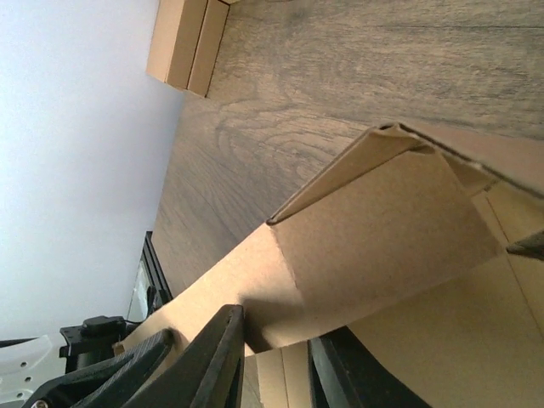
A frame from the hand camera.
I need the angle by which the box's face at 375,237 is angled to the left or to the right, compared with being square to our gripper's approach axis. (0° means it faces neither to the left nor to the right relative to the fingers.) to the left by 33 deg
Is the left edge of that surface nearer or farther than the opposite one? farther
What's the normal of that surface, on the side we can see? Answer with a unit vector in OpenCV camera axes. (-0.51, 0.01, -0.86)
